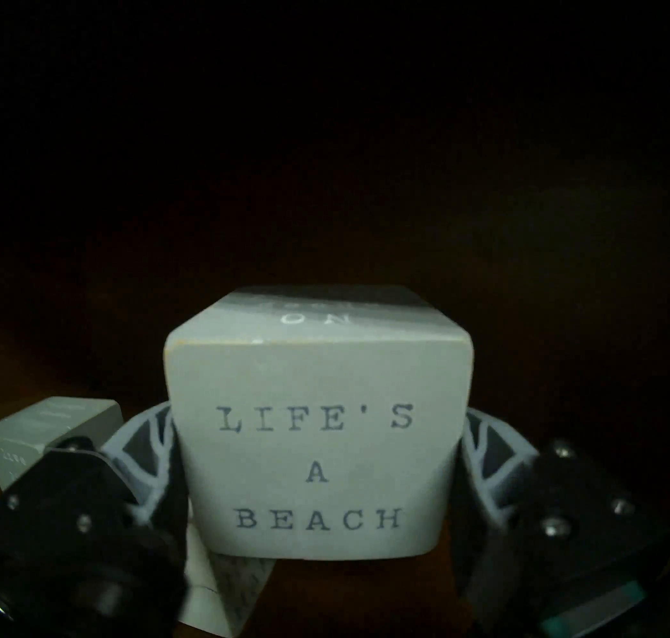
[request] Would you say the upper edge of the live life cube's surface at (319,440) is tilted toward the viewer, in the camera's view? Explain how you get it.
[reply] Normal (right, down, forward): [0.02, 0.20, -0.98]
Result: yes
